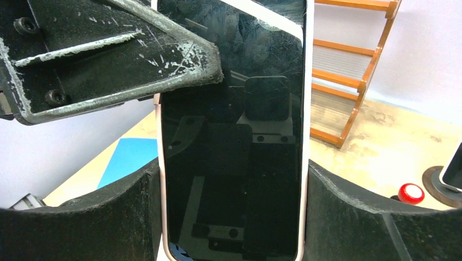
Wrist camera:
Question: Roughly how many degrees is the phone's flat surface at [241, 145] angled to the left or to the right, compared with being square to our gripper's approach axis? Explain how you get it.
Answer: Normal (right, down, forward): [-0.12, 0.12, -0.99]
Fingers: [0.01, -0.77, 0.64]
Result: 8 degrees left.

